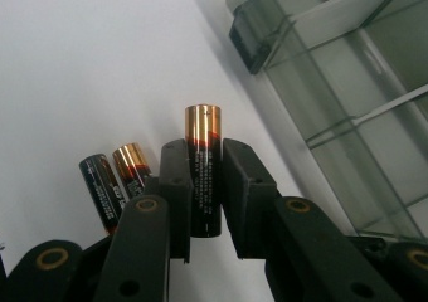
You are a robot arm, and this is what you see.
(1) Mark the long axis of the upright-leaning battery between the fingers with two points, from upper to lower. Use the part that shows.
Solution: (202, 104) and (206, 237)
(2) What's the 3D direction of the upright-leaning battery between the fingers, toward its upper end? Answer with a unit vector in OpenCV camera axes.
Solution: [-0.03, -1.00, 0.07]
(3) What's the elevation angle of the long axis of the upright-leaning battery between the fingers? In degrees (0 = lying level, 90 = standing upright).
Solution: 7 degrees
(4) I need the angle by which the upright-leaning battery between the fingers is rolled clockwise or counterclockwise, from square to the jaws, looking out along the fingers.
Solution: CCW by 2 degrees
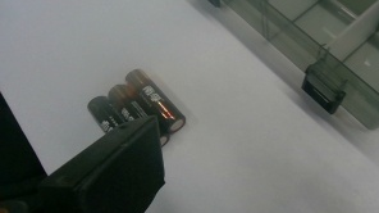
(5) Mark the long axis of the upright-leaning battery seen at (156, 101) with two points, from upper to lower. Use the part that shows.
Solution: (131, 72) and (180, 128)
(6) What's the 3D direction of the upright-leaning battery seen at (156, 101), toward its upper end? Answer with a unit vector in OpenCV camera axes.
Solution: [-0.59, -0.68, 0.43]
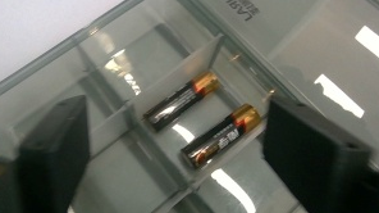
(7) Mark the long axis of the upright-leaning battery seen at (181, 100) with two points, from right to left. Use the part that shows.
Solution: (215, 75) and (149, 124)
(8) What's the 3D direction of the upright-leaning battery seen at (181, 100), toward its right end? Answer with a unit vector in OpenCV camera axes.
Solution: [0.77, -0.59, 0.22]
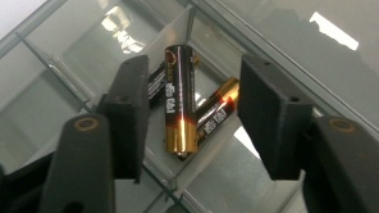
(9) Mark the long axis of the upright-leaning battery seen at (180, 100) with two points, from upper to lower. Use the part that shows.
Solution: (178, 45) and (182, 158)
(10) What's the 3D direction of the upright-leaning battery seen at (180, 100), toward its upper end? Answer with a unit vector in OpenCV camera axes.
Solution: [-0.04, -0.99, 0.15]
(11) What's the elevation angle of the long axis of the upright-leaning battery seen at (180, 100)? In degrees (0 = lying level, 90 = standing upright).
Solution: 0 degrees
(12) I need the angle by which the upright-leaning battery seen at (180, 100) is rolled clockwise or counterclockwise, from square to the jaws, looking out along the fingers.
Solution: CCW by 2 degrees
